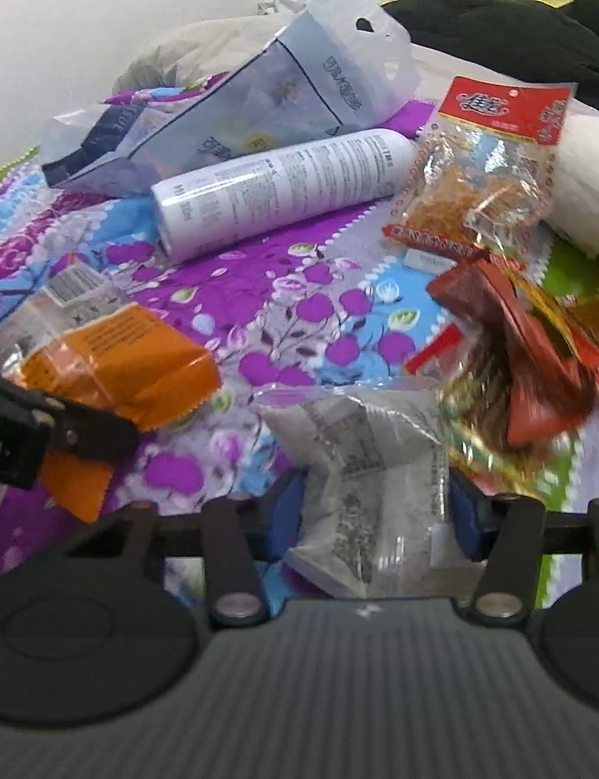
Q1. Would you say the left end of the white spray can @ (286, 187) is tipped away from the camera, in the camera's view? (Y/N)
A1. N

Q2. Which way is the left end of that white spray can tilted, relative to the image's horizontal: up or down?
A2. down

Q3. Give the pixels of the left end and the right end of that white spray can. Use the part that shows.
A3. (158, 231) and (417, 154)

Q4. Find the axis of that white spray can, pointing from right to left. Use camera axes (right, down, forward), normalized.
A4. [-0.86, 0.44, -0.26]

